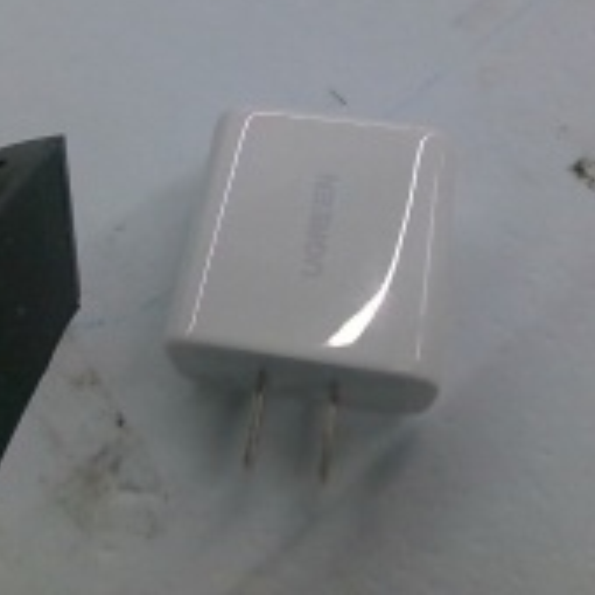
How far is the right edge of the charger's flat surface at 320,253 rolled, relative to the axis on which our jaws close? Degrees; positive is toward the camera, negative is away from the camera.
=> 2
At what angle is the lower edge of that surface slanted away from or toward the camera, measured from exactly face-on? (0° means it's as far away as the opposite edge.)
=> 24 degrees toward the camera
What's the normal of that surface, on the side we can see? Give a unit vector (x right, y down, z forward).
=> (-0.01, -0.36, -0.93)
